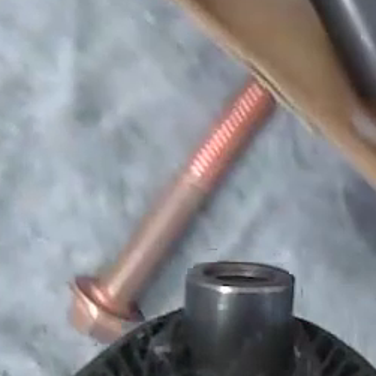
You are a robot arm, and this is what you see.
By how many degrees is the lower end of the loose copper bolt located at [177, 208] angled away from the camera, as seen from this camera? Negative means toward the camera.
15

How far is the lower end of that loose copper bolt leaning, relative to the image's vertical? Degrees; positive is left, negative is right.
37

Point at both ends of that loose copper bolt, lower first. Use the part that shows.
[84, 333] and [266, 87]

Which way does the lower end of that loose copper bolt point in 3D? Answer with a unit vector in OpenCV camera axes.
x=-0.58, y=0.79, z=0.21

